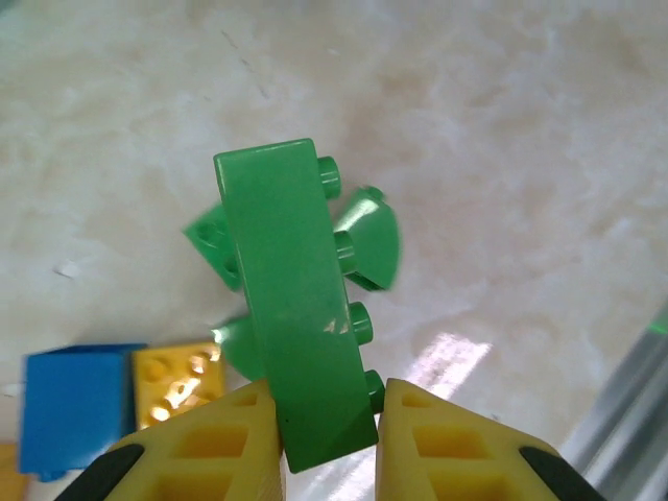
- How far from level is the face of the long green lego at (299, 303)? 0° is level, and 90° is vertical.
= 7 degrees
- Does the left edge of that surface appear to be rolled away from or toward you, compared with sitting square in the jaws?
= Toward
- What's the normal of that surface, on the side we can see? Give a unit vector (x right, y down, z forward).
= [0.18, 0.00, -0.98]
